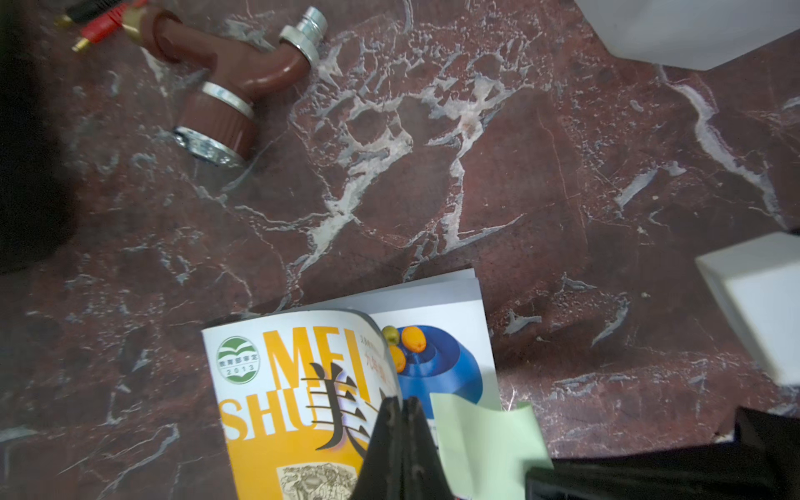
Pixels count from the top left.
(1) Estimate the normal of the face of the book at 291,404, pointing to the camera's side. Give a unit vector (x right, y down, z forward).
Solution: x=-0.18, y=0.11, z=-0.98
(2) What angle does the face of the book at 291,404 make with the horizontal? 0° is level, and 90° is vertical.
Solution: 11 degrees
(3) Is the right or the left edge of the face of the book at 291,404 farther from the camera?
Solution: the left edge
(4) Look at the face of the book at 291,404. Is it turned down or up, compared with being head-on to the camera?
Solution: down
